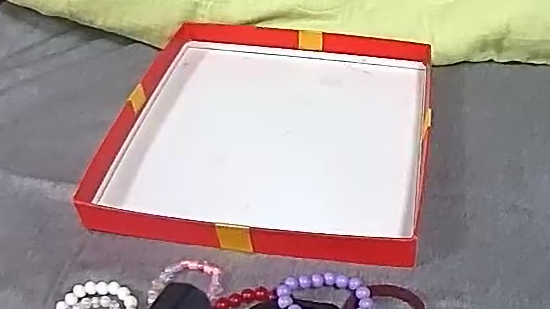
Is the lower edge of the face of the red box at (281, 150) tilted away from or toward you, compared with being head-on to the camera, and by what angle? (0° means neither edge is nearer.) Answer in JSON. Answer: {"direction": "toward", "degrees": 49}
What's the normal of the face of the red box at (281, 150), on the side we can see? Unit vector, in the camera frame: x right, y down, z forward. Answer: x=-0.08, y=-0.75, z=-0.66
